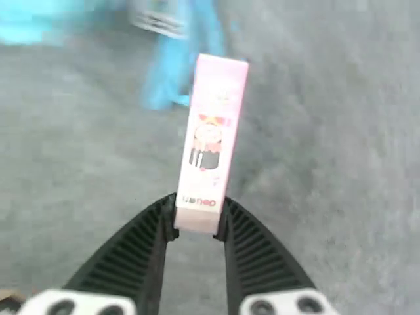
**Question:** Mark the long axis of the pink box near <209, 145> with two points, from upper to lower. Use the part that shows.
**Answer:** <223, 57> and <195, 231>

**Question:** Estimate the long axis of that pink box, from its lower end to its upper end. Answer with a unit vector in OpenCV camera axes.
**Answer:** [0.16, -0.97, -0.20]

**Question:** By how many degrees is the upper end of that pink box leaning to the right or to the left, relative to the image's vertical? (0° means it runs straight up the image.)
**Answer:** 9 degrees to the right.

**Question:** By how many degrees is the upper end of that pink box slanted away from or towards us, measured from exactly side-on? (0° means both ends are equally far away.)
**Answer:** 10 degrees towards us.

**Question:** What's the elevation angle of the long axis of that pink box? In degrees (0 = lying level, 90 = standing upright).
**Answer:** 6 degrees.

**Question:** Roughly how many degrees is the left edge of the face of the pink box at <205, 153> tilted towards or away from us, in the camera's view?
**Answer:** 1 degree towards us.

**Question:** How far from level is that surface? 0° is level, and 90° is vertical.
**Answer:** 11 degrees.

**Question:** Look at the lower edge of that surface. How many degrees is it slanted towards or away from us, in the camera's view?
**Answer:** 11 degrees away from us.

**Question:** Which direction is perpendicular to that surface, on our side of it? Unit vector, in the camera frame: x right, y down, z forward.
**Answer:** [0.04, 0.20, -0.98]

